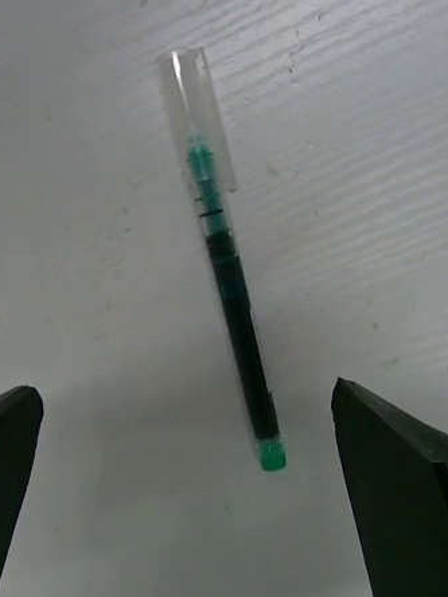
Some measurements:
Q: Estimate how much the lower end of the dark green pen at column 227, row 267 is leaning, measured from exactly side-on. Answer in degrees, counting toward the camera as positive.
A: -5
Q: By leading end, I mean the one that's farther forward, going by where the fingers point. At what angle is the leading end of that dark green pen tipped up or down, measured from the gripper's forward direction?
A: Up by 50 degrees.
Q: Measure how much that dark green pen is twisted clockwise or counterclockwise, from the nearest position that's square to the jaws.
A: Counterclockwise by 16 degrees.
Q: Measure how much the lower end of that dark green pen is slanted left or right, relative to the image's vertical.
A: Right by 13 degrees.
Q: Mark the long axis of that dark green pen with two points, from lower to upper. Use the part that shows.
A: column 274, row 470 and column 177, row 50
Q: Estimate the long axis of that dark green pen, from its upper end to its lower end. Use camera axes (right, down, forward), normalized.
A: [0.23, 0.97, 0.13]
